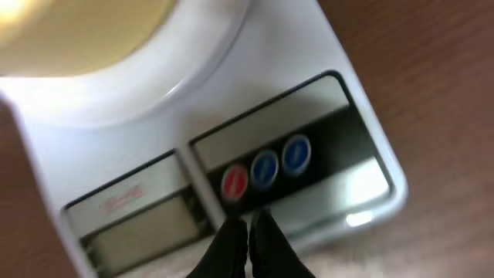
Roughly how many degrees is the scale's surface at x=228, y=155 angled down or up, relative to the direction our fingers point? 23 deg up
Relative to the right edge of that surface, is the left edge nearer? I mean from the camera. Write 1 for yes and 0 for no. 0
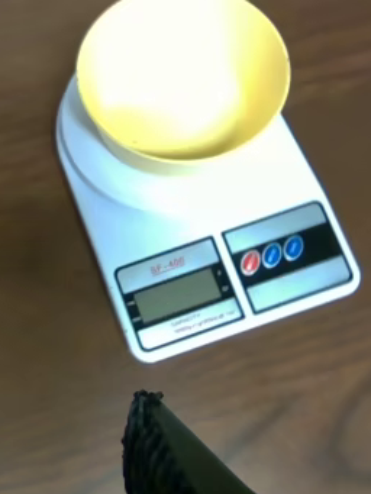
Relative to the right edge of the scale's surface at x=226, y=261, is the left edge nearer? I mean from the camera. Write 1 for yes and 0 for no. 1
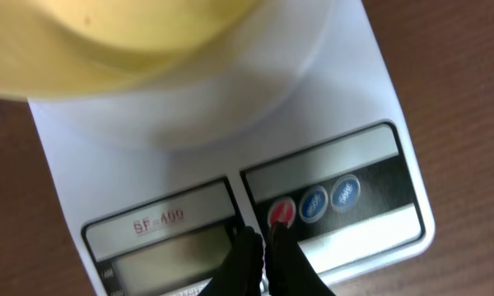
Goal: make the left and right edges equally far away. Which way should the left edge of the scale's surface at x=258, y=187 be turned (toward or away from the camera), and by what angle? turn it 1 deg toward the camera
